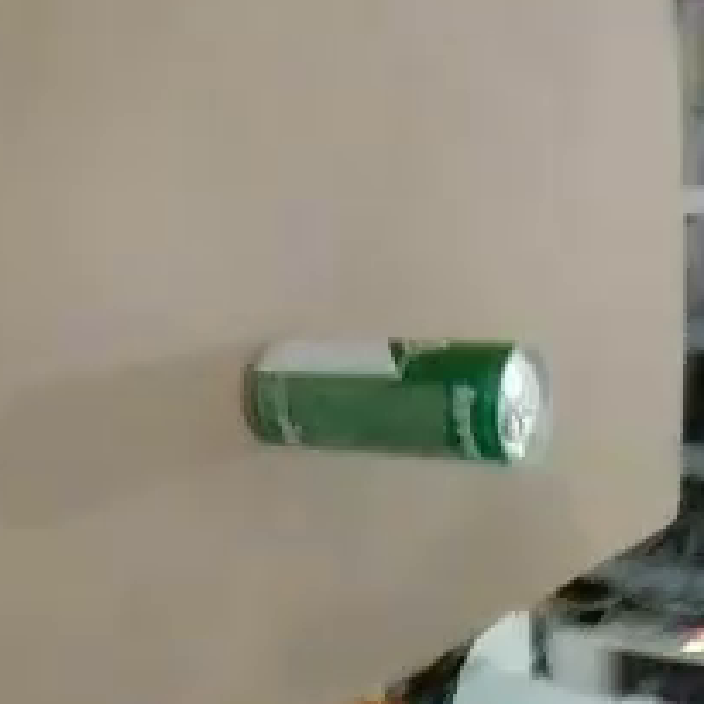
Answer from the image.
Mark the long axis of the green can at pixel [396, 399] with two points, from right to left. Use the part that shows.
[548, 401] and [245, 401]
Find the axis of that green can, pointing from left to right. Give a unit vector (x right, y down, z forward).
(0.86, -0.03, -0.51)
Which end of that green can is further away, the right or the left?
Left
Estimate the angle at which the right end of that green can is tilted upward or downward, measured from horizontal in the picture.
0°
